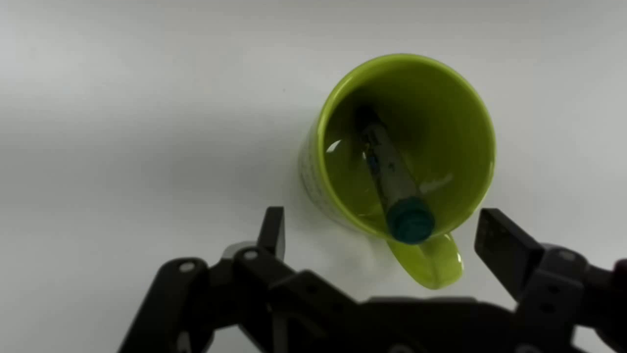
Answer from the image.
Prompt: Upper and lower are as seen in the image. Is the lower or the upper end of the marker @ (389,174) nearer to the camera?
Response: Lower.

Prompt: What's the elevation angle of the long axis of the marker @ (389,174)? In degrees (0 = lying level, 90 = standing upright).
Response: 53 degrees.

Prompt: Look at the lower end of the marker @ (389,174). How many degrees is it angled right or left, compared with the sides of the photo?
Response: 24 degrees right.

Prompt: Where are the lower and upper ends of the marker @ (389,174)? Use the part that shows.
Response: (419,242) and (360,107)

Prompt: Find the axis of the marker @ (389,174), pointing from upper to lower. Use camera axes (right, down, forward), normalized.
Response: [0.07, 0.56, -0.82]

